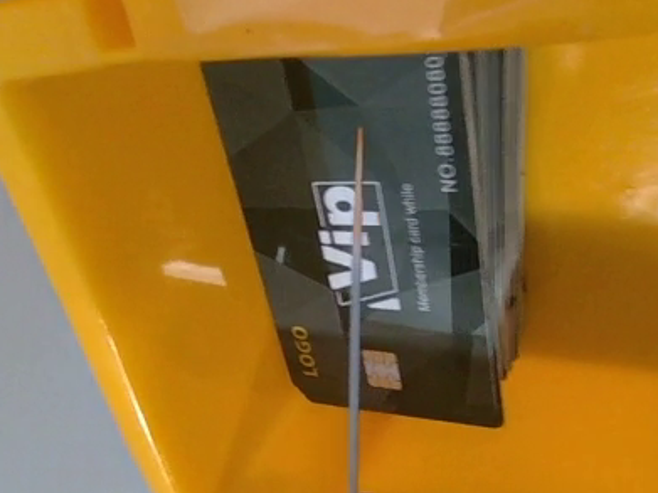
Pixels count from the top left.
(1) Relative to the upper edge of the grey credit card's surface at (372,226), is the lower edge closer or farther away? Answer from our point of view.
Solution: farther away
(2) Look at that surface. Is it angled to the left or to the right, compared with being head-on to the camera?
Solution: to the left
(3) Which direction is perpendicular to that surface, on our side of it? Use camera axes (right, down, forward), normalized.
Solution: (-0.37, 0.49, -0.79)
